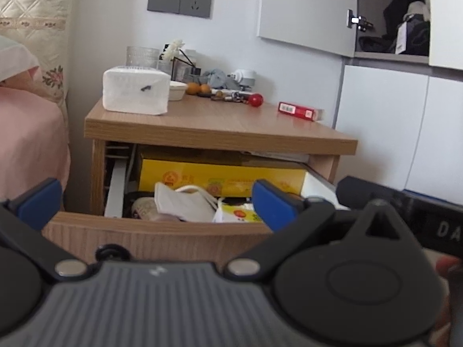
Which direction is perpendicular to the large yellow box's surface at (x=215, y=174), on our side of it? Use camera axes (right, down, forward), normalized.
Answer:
(0.40, 0.35, -0.85)
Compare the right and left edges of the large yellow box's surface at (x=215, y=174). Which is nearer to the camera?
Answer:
left
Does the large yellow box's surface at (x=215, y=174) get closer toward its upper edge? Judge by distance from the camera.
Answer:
yes
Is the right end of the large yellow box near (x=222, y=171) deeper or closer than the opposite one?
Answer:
deeper
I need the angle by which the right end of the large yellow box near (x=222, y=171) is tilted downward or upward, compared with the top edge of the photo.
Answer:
down by 5 degrees
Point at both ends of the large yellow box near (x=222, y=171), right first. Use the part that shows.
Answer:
(x=305, y=176) and (x=138, y=163)
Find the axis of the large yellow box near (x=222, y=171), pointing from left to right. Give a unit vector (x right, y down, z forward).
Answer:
(0.90, 0.08, 0.43)
